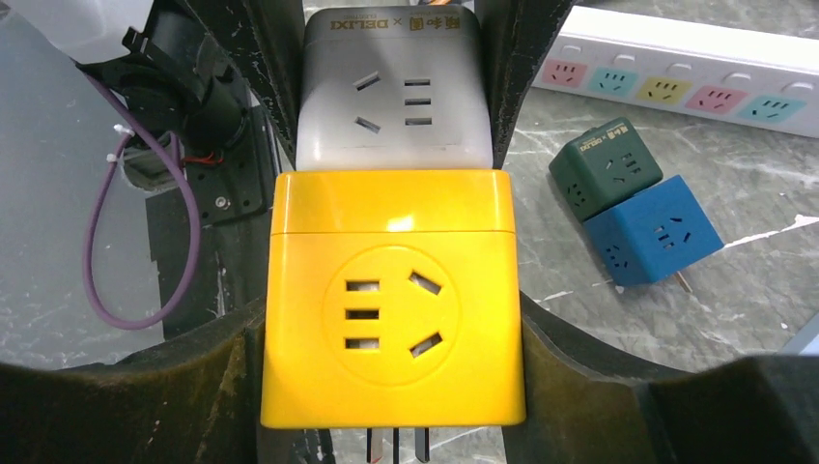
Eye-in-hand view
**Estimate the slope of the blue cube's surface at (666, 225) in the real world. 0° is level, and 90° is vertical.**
7°

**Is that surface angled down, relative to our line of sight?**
no

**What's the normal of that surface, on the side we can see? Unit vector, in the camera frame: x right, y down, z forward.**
(-0.05, -0.18, -0.98)

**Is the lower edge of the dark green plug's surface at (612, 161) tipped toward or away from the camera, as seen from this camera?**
toward the camera

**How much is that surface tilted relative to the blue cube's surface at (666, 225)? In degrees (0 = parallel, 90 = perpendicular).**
1°

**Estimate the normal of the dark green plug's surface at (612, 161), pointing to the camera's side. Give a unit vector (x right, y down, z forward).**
(-0.06, -0.19, -0.98)

